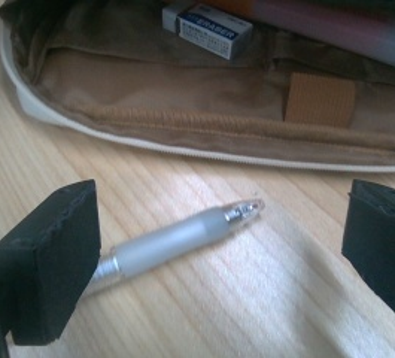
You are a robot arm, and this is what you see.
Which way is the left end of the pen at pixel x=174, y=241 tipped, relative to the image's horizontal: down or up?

Down

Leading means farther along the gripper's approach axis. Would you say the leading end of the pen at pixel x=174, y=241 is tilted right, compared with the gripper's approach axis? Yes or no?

Yes

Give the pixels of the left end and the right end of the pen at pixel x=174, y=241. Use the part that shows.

x=79, y=280 and x=263, y=203

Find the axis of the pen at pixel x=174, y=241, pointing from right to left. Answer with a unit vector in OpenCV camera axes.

(-0.92, 0.36, -0.19)

